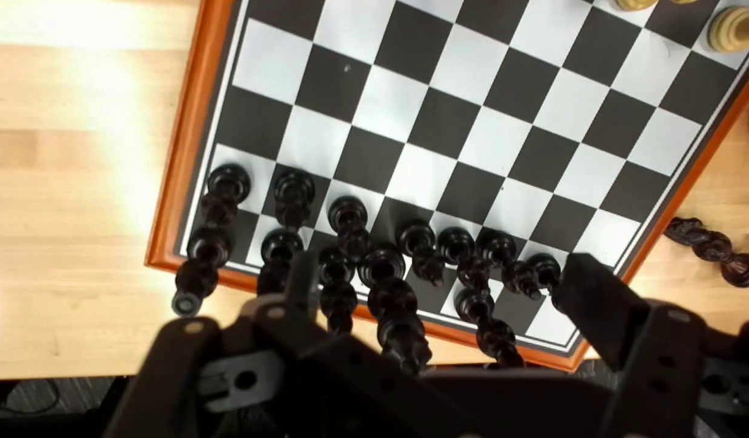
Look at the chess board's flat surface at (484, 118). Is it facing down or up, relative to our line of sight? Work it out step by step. Normal (right, down, forward): x=0.13, y=0.39, z=-0.91
Result: Down
